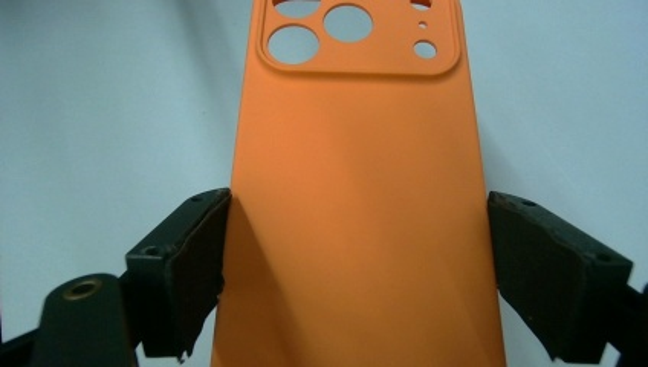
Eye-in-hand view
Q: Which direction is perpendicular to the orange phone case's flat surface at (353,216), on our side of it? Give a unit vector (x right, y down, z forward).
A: (-0.01, -0.29, -0.96)
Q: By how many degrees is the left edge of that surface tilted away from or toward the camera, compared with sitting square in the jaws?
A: 1 degree away from the camera
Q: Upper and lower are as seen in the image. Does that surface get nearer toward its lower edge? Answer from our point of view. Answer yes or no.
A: yes
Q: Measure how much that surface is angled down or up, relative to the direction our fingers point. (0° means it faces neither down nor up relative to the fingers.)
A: 34 degrees up
